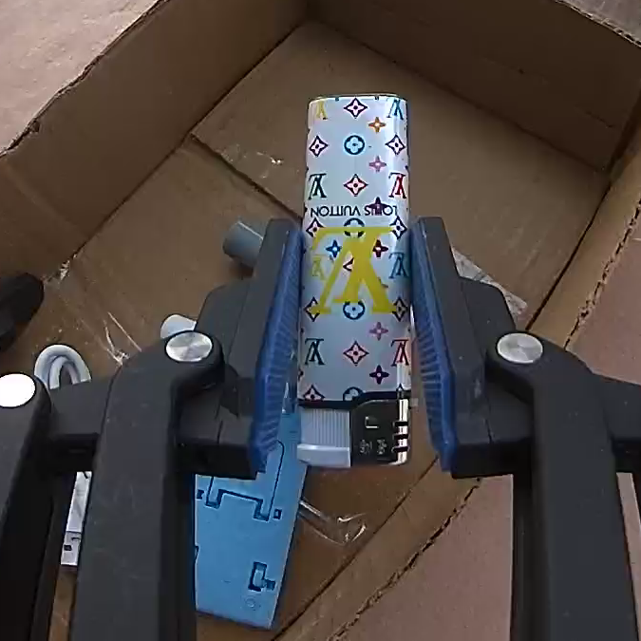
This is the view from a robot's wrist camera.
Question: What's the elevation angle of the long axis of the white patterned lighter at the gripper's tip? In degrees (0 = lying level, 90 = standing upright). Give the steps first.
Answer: Ends: upper x=358, y=94; lower x=350, y=466
Axis, lower to upper (right, down, forward): x=0.04, y=-0.99, z=0.11
Up: x=-0.14, y=-0.23, z=-0.96
Result: 7 degrees

